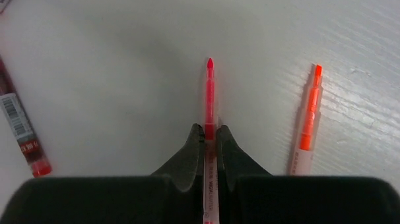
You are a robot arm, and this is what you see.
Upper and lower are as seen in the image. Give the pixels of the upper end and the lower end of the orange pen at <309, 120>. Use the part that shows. <319, 65> and <299, 177>
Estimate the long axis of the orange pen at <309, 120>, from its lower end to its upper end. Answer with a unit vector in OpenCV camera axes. (0.14, -0.98, -0.16)
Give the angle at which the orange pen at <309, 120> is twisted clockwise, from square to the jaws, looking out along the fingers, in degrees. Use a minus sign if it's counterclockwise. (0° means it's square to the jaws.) 12
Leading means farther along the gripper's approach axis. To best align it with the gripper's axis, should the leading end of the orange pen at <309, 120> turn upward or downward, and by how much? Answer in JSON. {"turn": "down", "degrees": 46}
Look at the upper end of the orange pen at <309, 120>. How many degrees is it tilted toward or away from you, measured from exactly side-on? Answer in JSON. {"direction": "toward", "degrees": 8}
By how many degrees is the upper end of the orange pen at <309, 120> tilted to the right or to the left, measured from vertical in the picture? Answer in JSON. {"direction": "right", "degrees": 10}
